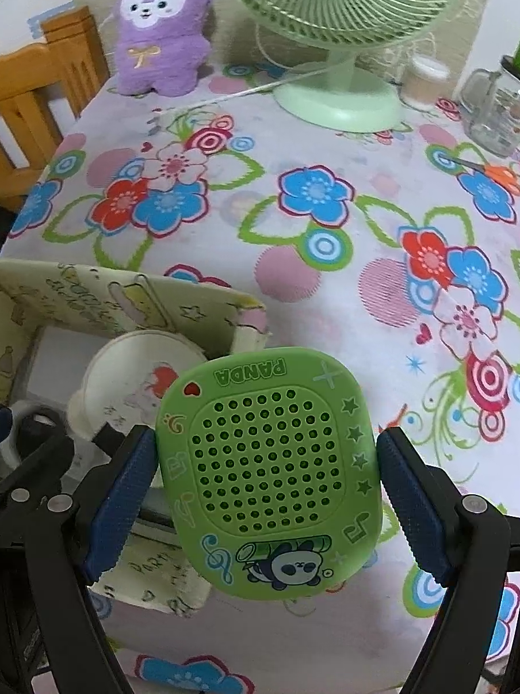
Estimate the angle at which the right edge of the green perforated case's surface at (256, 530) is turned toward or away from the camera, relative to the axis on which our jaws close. 1° toward
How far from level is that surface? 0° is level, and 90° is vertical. 11°
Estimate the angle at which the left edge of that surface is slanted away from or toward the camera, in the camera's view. 3° away
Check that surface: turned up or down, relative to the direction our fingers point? Up
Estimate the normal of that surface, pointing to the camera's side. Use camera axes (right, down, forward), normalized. (-0.04, -0.16, -0.99)
